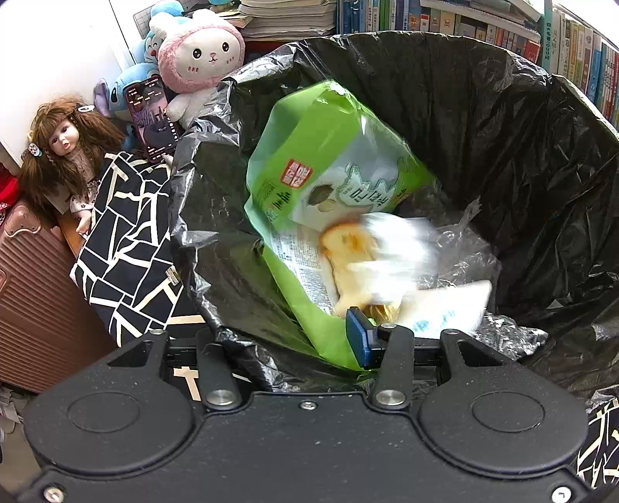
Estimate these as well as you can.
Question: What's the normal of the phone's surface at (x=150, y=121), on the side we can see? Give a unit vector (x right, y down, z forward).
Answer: [0.21, 0.50, -0.84]

